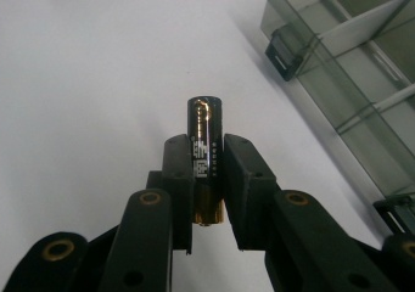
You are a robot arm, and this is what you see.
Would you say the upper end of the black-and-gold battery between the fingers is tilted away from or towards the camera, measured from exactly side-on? Away from the camera.
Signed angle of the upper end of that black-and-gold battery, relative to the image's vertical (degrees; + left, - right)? 3
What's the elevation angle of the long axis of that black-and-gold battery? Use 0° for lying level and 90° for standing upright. 0 deg.
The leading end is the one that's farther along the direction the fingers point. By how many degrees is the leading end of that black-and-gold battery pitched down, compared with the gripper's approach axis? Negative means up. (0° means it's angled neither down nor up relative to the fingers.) -56
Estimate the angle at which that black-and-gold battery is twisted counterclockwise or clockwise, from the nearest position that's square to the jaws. Counterclockwise by 1 deg.
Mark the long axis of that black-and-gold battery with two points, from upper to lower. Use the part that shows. (204, 96) and (209, 225)
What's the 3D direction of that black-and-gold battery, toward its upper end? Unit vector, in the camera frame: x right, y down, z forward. [-0.04, -0.96, 0.27]
